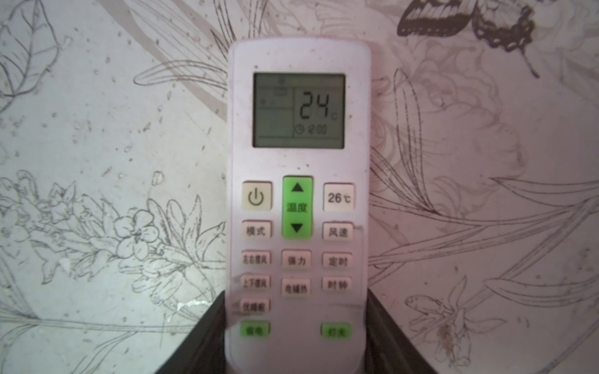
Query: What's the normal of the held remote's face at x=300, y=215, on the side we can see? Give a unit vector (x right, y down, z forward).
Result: x=0.03, y=0.02, z=-1.00
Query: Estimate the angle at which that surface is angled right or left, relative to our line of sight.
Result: Right by 2 degrees
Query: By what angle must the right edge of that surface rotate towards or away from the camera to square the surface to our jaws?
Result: 0 degrees
